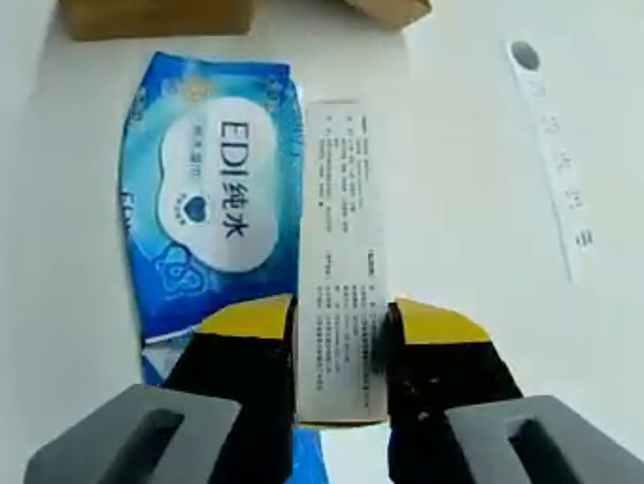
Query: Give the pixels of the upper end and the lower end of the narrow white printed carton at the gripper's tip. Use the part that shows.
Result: column 341, row 101 and column 343, row 427
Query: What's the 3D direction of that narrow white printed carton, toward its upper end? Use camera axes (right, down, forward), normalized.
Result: (0.02, -0.92, 0.40)
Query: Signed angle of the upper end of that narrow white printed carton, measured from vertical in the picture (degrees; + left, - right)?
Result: 0
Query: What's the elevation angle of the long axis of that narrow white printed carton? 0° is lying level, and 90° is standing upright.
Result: 13 degrees
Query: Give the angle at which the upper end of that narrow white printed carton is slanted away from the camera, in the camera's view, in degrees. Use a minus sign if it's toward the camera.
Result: 24
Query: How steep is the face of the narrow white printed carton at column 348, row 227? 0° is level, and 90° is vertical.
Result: 22 degrees
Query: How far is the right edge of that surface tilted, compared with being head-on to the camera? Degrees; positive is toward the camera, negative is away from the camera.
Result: 1
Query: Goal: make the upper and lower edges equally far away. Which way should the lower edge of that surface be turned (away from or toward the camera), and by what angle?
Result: Turn it away from the camera by 25 degrees
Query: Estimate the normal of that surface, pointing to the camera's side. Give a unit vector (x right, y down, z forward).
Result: (-0.06, -0.39, -0.92)
